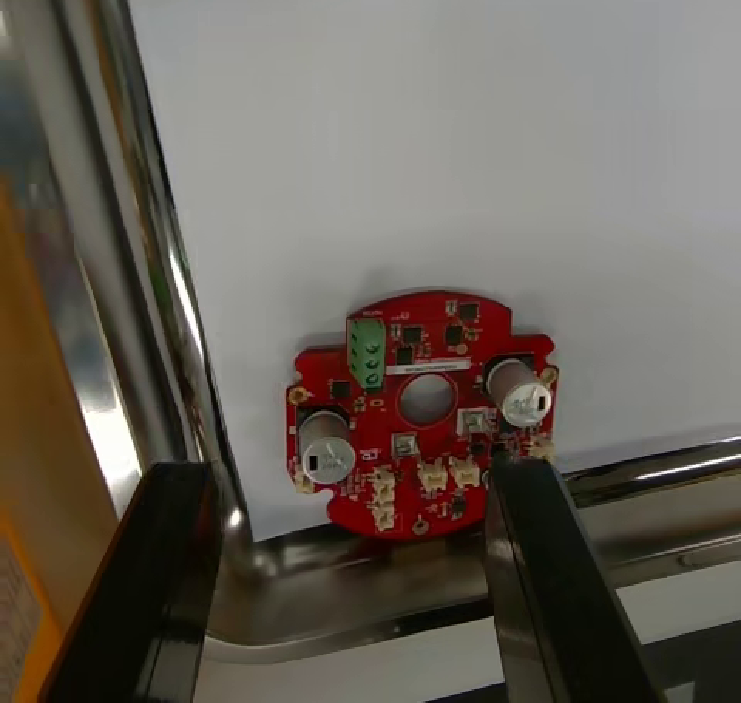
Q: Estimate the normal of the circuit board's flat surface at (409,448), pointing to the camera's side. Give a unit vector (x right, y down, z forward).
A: [0.19, 0.45, -0.87]
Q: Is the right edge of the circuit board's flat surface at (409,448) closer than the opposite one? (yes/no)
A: No.
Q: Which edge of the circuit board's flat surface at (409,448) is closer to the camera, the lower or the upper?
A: Upper.
